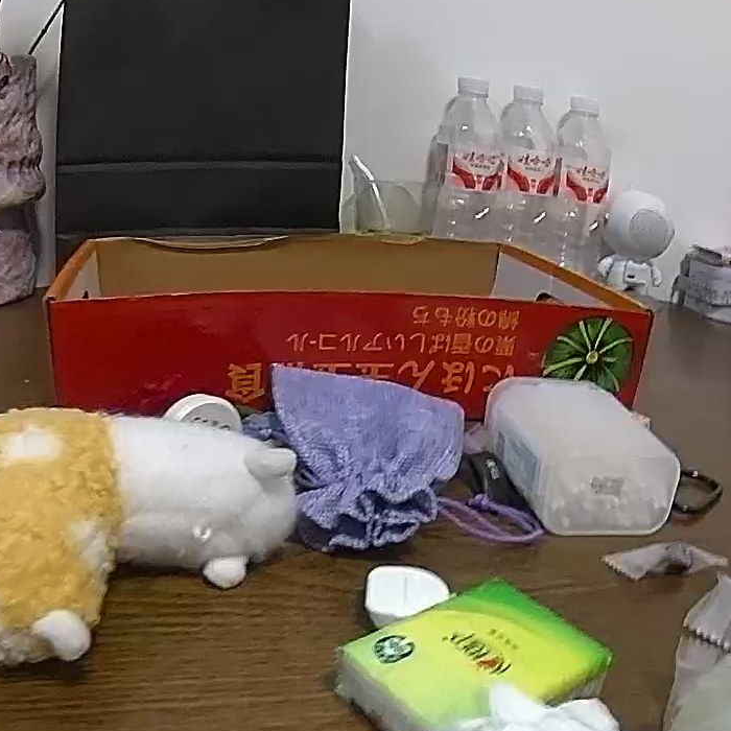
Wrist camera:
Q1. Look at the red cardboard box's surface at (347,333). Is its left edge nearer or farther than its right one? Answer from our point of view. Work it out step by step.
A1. Normal (right, down, forward): [0.22, 0.34, -0.91]
Result: nearer

